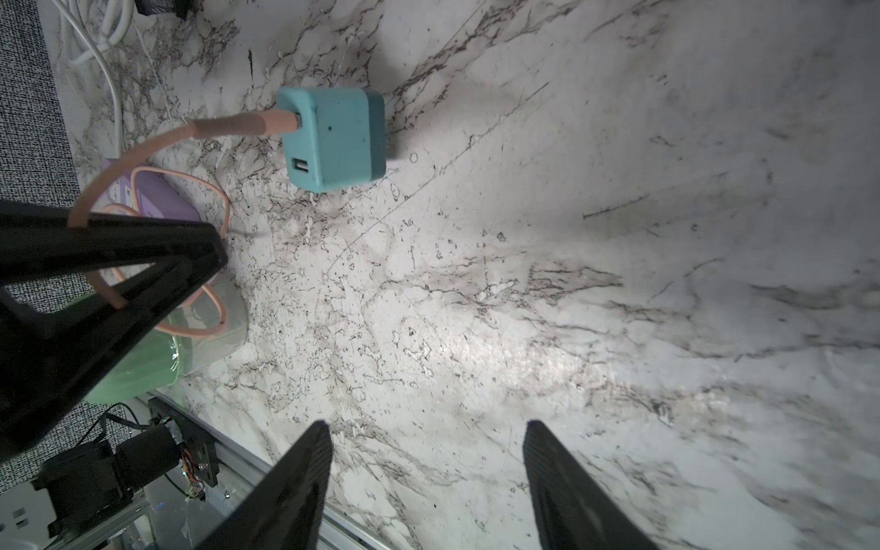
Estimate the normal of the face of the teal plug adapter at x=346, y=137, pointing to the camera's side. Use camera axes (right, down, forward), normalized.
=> x=0.67, y=0.36, z=-0.65
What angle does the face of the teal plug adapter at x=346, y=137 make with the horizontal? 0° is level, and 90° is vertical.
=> 73 degrees.
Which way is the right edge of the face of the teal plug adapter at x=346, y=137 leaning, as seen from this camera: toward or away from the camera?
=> Away from the camera.
